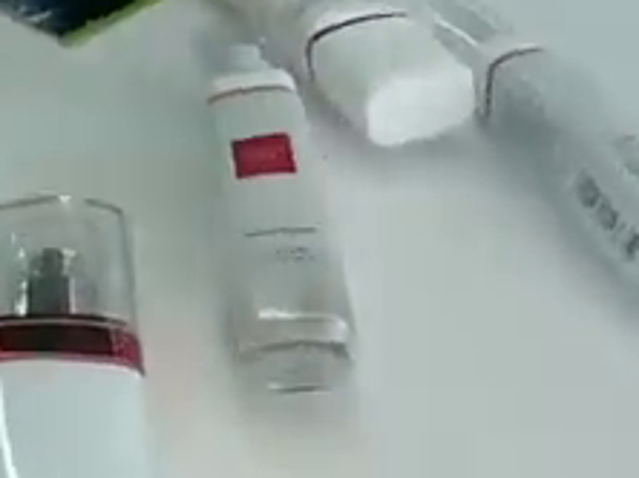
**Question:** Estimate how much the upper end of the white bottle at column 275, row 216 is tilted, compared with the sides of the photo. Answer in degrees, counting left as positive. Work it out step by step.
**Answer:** Ends: upper column 237, row 47; lower column 297, row 389
Result: 10

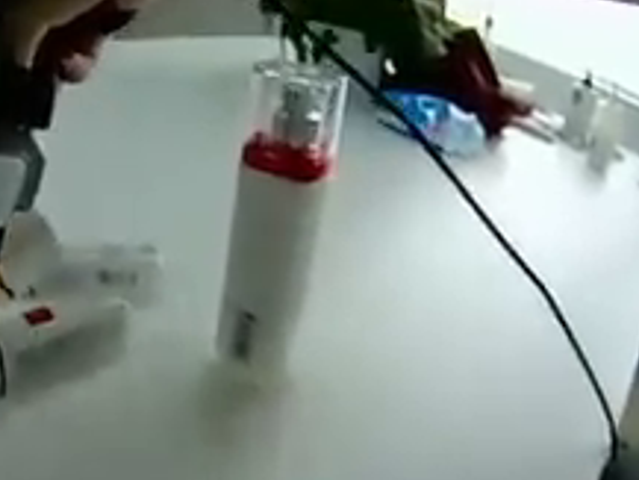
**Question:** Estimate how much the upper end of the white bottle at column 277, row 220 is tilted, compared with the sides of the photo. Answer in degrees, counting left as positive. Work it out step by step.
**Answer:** Ends: upper column 299, row 65; lower column 248, row 376
Result: -9

